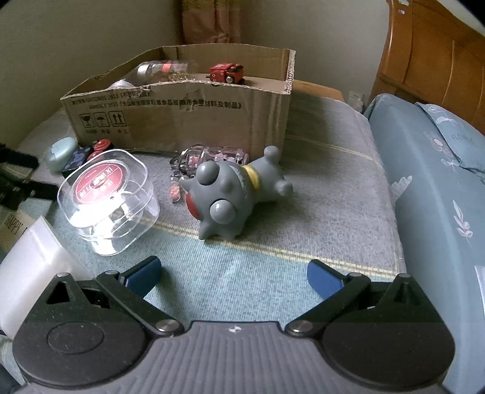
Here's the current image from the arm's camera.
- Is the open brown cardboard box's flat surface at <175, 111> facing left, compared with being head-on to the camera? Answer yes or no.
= Yes
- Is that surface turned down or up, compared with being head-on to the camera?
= Down
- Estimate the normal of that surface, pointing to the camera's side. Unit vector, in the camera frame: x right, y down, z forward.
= [-0.20, 0.71, -0.68]
